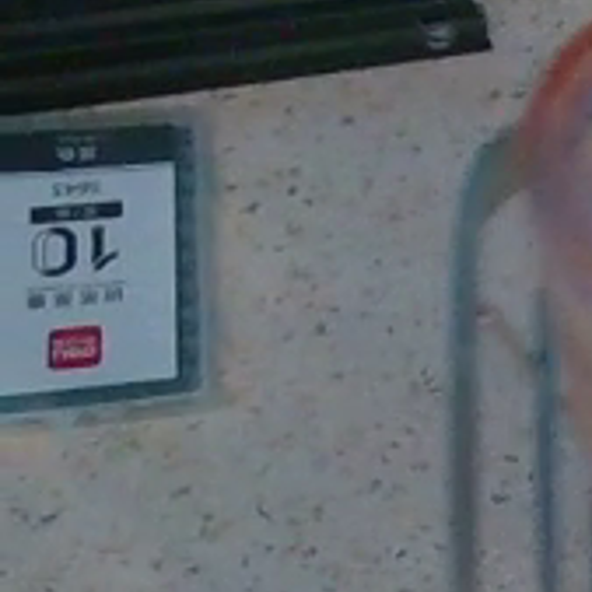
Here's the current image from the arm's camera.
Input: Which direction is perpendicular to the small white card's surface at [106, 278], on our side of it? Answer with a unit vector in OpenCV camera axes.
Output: x=-0.34, y=-0.56, z=-0.76
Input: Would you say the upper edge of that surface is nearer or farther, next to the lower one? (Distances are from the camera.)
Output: farther
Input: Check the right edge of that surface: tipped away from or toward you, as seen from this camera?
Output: toward
